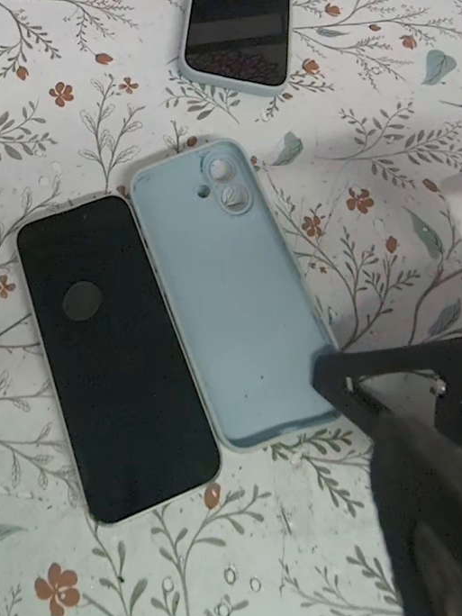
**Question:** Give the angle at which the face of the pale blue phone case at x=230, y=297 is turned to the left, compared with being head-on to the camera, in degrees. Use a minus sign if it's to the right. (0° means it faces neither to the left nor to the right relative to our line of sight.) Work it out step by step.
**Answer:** Normal (right, down, forward): (0.22, -0.24, -0.94)
Result: -13

